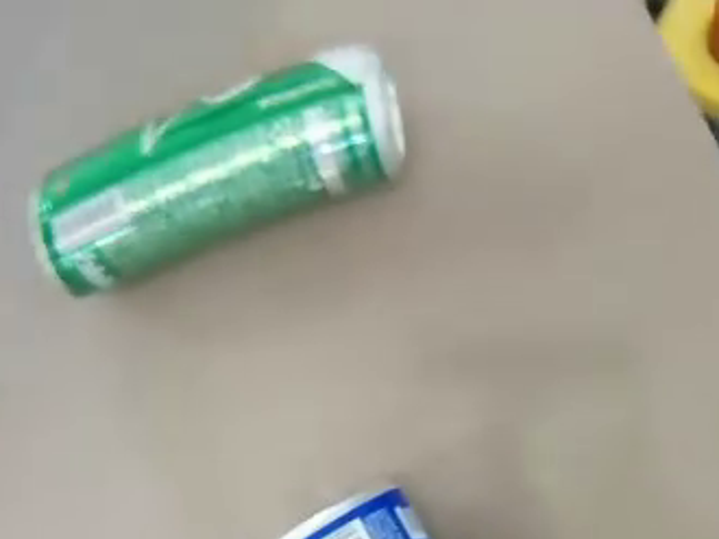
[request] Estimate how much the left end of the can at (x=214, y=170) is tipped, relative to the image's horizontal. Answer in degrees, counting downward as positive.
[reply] 22
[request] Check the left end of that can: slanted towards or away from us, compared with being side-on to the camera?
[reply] Away
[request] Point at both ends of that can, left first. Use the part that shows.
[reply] (x=37, y=255) and (x=399, y=106)
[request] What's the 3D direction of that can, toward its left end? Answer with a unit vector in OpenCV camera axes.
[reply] x=-0.95, y=0.28, z=0.16
